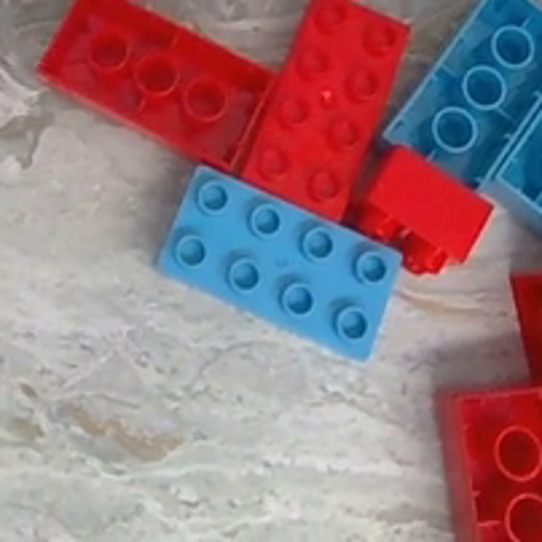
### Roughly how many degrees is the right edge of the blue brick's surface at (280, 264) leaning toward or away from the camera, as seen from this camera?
7 deg away

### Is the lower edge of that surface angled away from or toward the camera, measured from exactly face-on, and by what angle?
1 deg toward

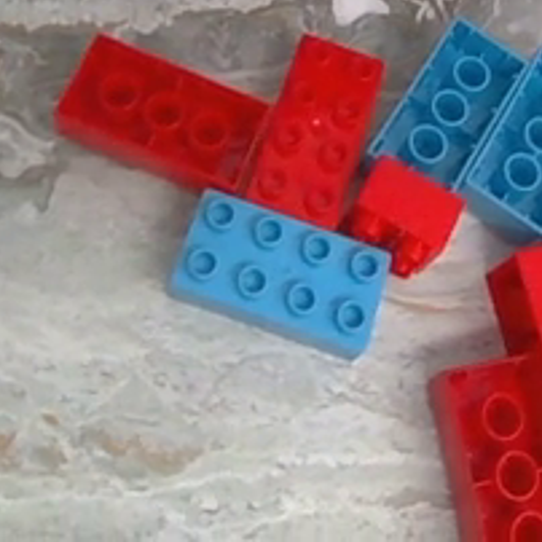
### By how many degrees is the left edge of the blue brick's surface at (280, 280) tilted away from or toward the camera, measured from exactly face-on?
7 deg toward

